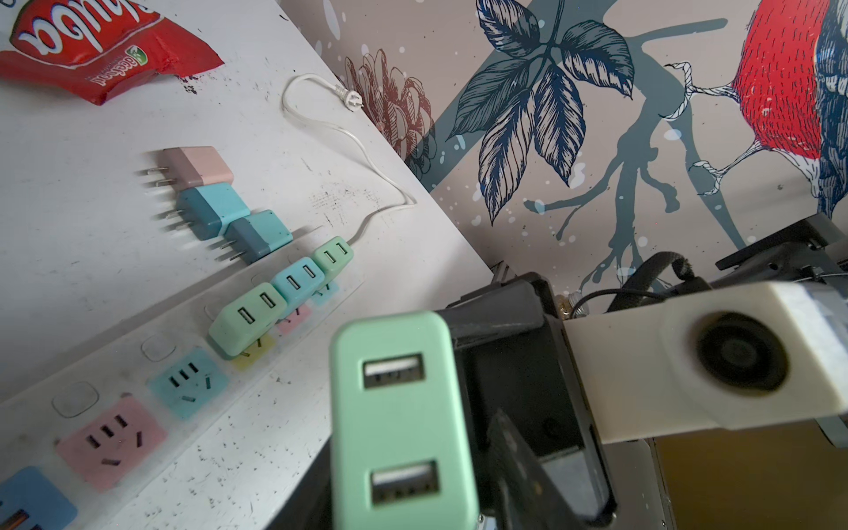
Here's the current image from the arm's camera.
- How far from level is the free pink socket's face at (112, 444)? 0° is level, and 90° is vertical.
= 1°
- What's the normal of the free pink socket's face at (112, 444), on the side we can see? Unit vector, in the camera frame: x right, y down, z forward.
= (0.64, -0.48, -0.60)
